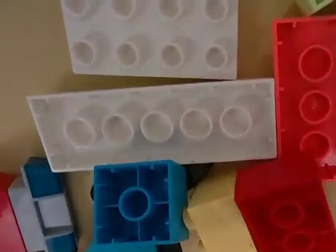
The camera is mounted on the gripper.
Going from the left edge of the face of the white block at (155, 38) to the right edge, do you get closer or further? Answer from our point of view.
closer
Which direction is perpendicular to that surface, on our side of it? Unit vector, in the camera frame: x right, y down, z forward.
x=-0.30, y=0.12, z=-0.95
